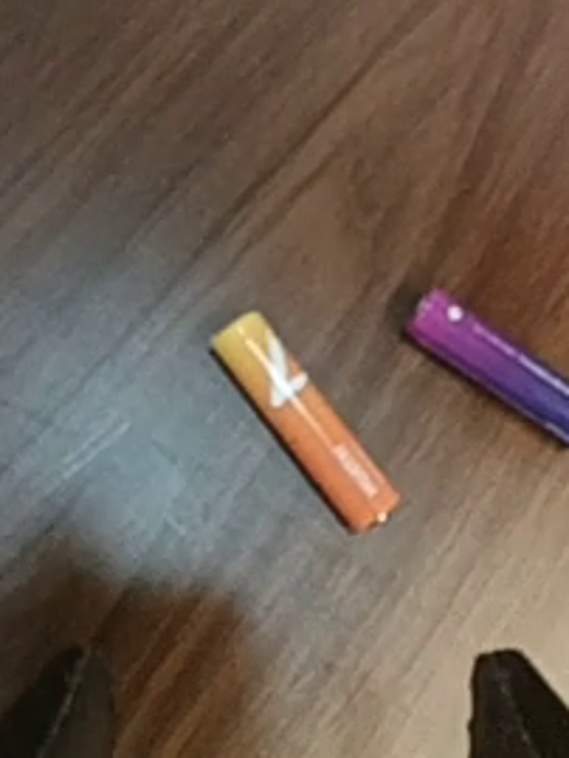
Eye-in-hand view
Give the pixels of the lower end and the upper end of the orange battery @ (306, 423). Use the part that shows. (382, 522) and (231, 323)
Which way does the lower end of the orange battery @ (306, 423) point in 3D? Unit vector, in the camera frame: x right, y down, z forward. [0.60, 0.80, -0.06]
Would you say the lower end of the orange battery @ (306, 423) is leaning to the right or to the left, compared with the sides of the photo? Right.
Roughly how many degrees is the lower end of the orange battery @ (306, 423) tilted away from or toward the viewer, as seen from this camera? 1 deg toward.
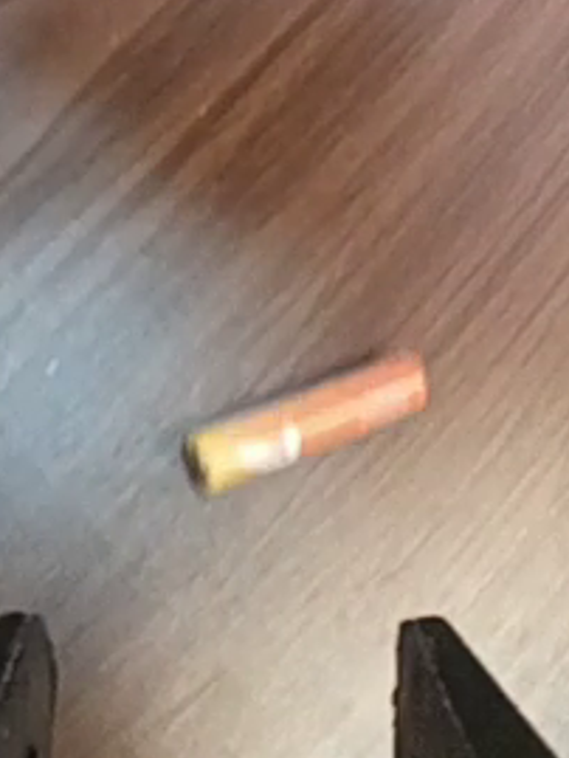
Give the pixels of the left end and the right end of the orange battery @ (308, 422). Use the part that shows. (189, 468) and (426, 372)
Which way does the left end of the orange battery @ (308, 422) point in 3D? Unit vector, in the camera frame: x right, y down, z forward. [-0.86, 0.32, -0.39]
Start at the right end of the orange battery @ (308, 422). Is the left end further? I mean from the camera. No.
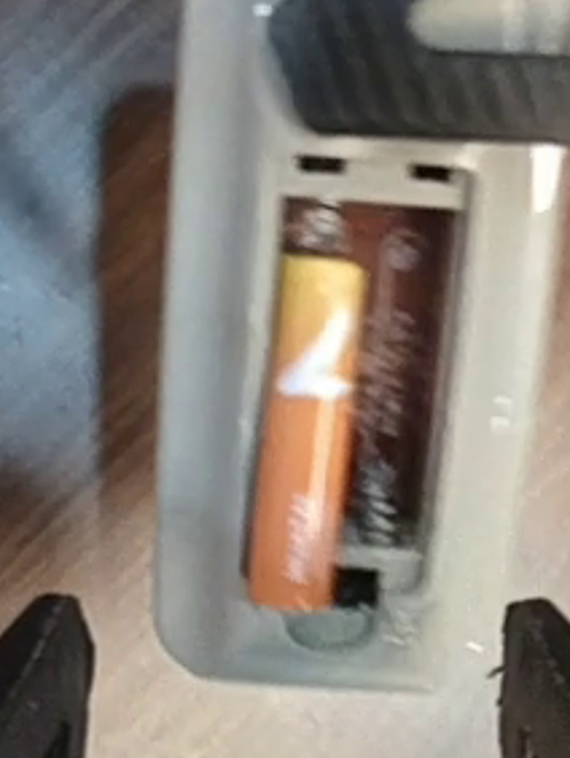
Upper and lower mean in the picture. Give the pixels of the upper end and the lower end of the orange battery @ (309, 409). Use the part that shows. (326, 207) and (290, 611)
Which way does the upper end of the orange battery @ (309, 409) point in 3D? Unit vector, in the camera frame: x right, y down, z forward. [0.08, -0.98, -0.19]
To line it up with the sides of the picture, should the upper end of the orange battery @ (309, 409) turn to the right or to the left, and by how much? Turn it 5 deg left.
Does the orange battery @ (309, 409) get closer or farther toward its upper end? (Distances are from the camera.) Closer.
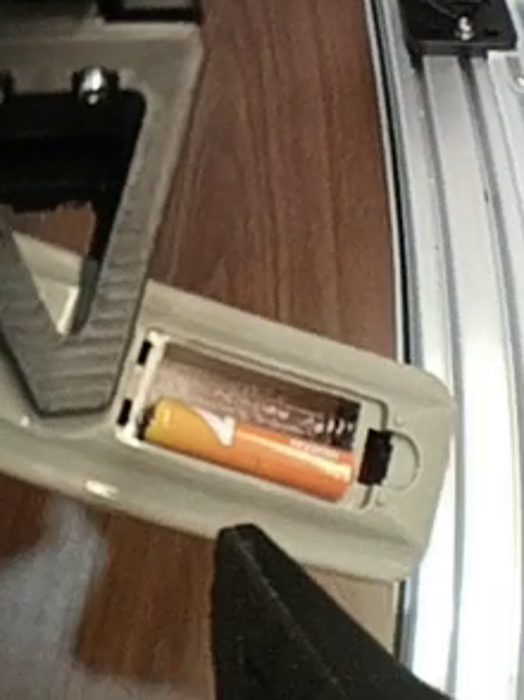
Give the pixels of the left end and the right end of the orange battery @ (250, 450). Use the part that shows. (148, 417) and (353, 480)
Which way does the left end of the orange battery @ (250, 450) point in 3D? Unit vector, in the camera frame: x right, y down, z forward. [-0.94, -0.30, -0.17]
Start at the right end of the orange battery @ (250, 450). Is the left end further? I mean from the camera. No.
